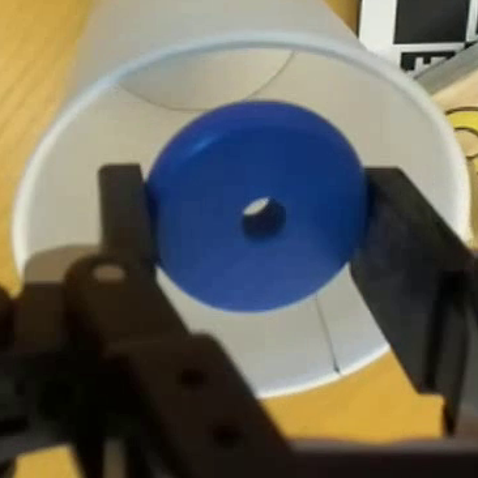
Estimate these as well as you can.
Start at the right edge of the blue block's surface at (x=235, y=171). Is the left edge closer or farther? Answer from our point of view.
Closer
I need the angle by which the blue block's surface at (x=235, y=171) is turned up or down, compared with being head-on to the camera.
Down by 22°
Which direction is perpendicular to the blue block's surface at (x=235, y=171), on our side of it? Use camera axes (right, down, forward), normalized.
(0.22, 0.43, -0.87)
